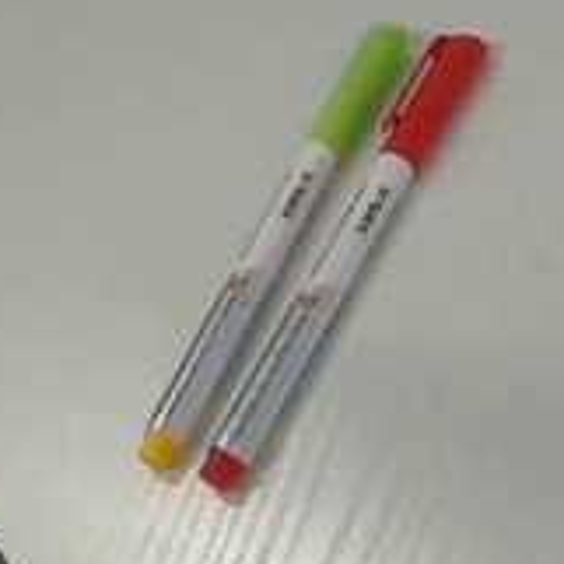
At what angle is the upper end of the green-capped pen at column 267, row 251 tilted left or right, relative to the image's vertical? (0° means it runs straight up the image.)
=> 29 deg right
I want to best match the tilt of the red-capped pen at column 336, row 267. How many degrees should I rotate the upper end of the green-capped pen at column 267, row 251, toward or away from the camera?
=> turn it 1 deg toward the camera
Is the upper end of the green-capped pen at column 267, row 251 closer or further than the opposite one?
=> further
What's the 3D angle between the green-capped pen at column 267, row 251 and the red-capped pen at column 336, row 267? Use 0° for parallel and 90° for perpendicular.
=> 1 deg
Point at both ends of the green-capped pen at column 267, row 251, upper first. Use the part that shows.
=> column 395, row 25 and column 147, row 463
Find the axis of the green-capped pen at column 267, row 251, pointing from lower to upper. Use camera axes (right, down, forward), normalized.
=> (0.45, -0.82, 0.37)
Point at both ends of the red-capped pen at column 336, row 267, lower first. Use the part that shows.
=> column 212, row 485 and column 469, row 34
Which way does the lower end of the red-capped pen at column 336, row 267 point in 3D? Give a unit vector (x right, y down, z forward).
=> (-0.46, 0.82, -0.35)
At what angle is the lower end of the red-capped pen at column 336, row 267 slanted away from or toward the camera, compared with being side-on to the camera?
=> 23 deg toward the camera
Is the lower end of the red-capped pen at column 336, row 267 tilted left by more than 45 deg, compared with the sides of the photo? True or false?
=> false
